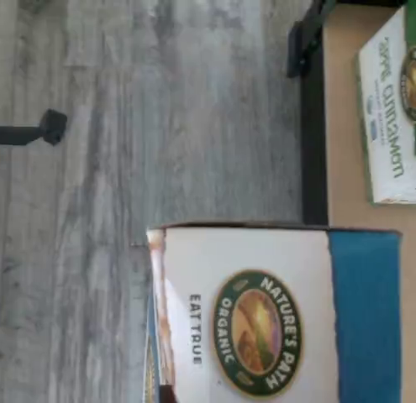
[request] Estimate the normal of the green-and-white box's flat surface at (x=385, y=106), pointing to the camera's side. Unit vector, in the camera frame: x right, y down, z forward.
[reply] [-0.99, 0.02, -0.15]
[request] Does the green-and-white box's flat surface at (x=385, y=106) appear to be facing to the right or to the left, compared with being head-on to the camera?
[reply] Left
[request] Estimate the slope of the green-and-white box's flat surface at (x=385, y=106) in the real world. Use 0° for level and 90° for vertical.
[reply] 88 degrees
